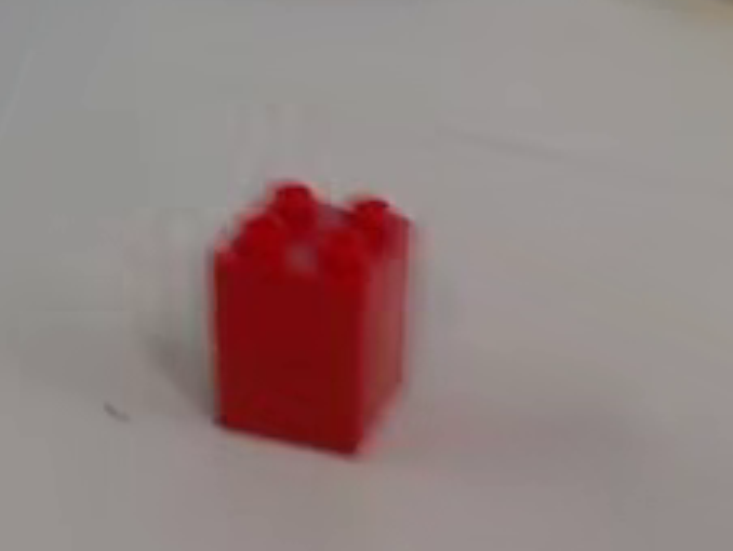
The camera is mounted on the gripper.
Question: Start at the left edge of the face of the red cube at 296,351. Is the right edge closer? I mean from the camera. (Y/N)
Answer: Y

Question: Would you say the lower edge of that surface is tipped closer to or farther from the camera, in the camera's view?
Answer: farther

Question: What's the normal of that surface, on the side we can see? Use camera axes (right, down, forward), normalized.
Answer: [-0.28, 0.48, -0.83]

